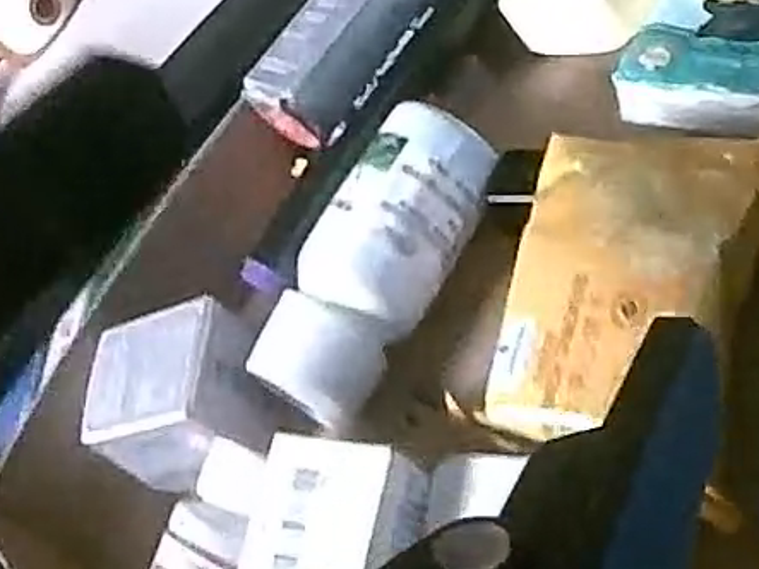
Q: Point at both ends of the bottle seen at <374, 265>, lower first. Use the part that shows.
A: <297, 413> and <458, 120>
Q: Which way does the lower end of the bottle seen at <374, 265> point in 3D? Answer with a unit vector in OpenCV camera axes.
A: x=-0.50, y=0.86, z=-0.09
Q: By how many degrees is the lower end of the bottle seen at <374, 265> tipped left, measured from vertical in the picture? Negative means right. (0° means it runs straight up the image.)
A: 29
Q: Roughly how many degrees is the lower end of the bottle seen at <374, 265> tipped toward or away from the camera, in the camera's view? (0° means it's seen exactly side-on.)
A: Toward by 6°.
